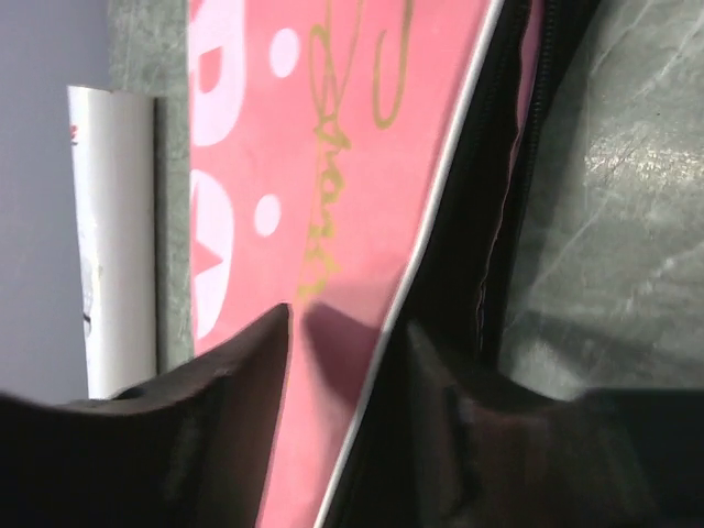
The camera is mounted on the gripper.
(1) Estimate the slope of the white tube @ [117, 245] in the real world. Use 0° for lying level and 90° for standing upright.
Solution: 0°.
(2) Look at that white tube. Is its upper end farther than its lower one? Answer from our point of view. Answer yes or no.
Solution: No.
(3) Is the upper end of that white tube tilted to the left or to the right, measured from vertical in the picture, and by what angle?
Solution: 2° left.
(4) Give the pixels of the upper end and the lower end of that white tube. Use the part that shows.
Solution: [112, 90] and [123, 395]
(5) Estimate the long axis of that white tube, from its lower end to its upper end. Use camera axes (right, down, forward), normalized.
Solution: [0.11, -0.96, -0.27]
